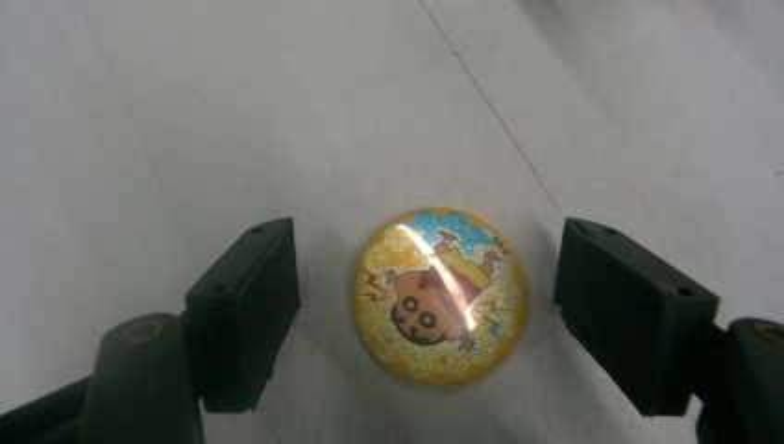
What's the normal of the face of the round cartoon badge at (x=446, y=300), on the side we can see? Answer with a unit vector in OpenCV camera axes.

x=0.01, y=-0.20, z=-0.98

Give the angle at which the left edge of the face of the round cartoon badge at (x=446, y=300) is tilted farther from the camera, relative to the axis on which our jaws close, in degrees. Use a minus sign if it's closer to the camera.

0

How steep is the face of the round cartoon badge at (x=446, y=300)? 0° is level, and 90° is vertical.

1 degree

